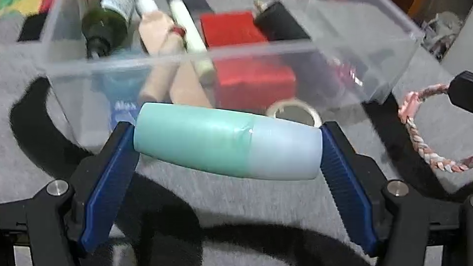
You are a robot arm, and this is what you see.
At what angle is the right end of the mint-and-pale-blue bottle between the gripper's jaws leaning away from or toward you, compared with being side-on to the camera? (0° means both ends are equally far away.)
toward by 1 degree
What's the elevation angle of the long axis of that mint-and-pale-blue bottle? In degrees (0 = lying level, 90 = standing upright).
3 degrees
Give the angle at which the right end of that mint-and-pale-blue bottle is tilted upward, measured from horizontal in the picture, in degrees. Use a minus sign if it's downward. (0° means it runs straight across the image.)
-9
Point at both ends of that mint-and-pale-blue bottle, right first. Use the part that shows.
(x=321, y=156) and (x=135, y=125)
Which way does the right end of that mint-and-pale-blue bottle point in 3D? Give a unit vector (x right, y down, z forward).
[0.99, 0.16, 0.00]
